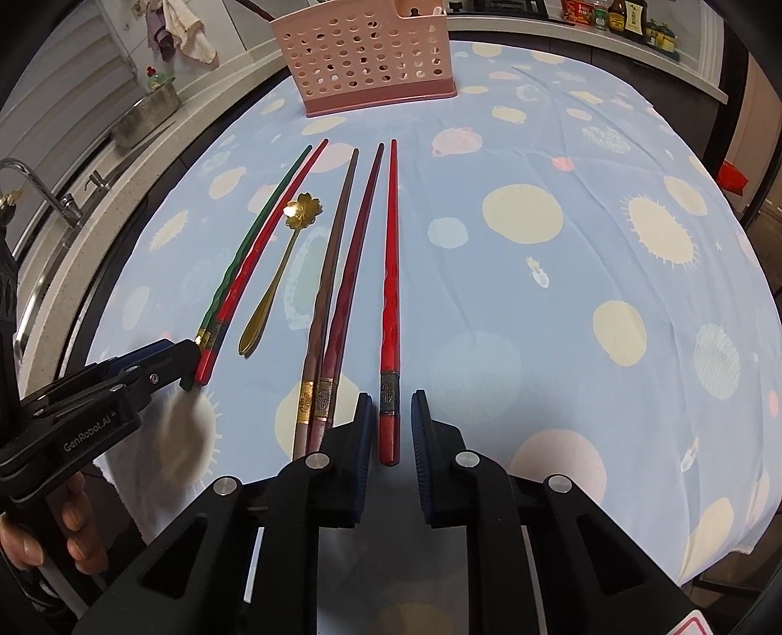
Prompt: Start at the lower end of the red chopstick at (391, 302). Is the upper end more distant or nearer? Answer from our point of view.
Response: More distant

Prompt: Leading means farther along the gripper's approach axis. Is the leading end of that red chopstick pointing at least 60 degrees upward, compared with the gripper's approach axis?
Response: No

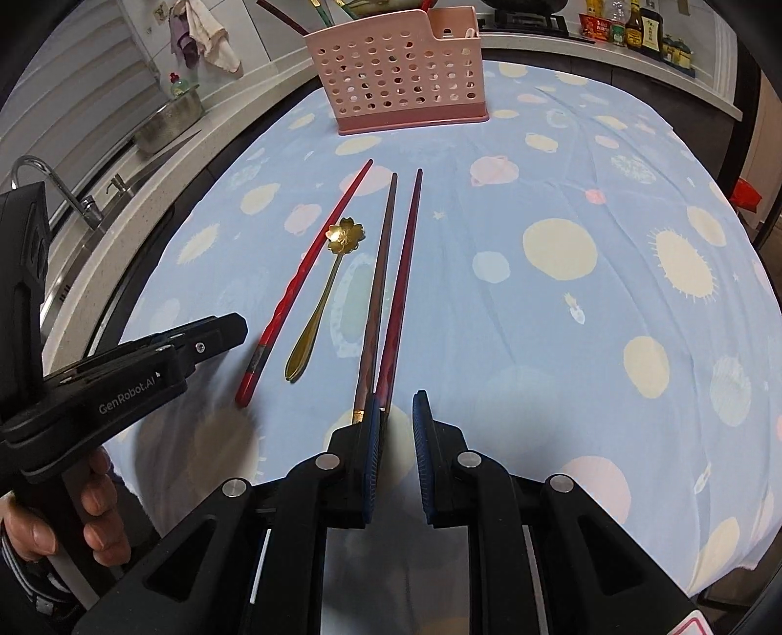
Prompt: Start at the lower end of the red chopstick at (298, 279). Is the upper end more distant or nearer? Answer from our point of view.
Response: More distant

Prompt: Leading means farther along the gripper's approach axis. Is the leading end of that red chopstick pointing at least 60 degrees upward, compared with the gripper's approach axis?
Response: No

